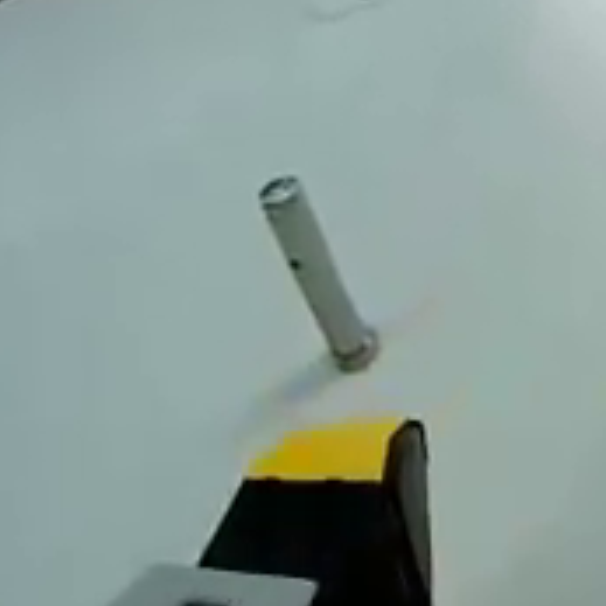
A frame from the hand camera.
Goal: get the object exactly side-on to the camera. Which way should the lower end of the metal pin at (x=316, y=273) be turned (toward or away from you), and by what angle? Turn it 37° toward me
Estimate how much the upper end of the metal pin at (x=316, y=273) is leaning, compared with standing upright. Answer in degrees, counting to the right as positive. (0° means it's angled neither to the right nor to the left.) -1
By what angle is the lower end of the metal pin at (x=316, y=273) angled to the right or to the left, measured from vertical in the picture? 25° right
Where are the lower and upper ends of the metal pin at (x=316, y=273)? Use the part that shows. (x=363, y=365) and (x=274, y=178)
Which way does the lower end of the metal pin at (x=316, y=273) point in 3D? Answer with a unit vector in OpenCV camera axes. x=0.38, y=0.69, z=0.61
